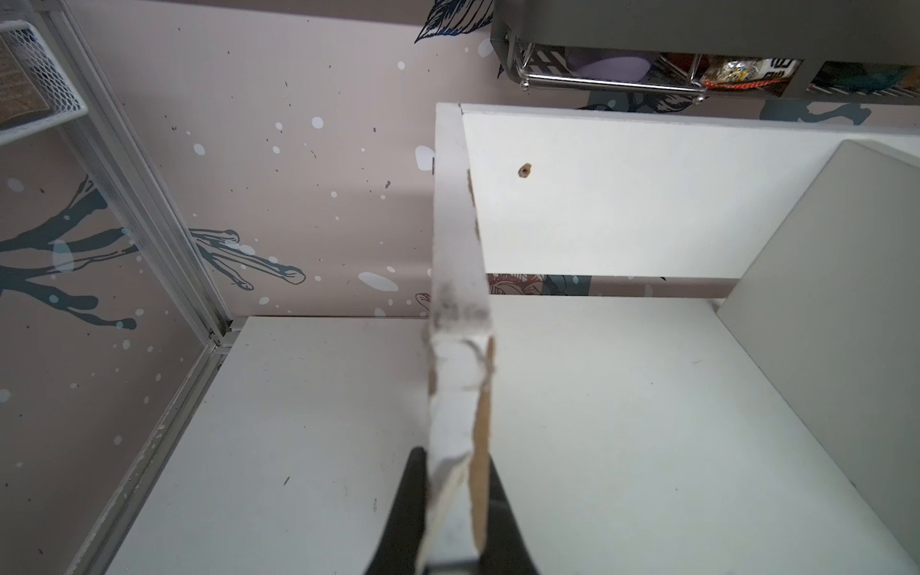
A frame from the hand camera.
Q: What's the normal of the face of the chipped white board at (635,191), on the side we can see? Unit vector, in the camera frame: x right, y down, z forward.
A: [0.07, 0.65, -0.76]
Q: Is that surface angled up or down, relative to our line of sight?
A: down
